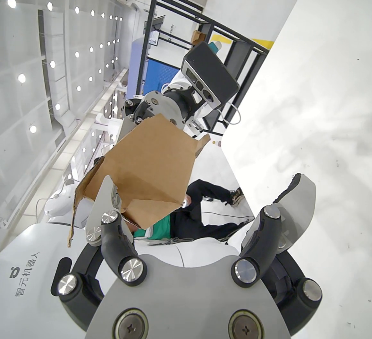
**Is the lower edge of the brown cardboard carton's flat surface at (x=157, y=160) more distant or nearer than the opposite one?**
Nearer.

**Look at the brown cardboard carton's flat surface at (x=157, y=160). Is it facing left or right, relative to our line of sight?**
Right.

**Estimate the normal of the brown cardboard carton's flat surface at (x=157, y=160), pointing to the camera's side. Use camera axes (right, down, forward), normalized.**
[0.41, -0.36, -0.84]

